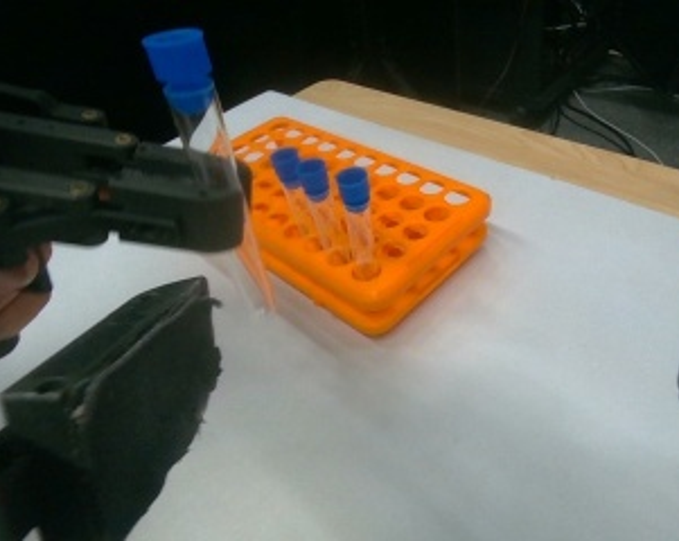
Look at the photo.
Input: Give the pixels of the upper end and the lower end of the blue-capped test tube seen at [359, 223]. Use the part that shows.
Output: [351, 167] and [366, 278]
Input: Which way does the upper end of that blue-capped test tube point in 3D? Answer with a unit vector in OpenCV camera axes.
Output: [-0.13, -0.63, -0.77]
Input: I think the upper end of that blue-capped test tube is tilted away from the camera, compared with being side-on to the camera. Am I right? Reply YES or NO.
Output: NO
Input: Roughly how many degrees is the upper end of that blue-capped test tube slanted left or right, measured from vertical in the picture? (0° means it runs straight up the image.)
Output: Left by 8 deg
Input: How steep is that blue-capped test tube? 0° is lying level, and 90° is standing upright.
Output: 82 deg
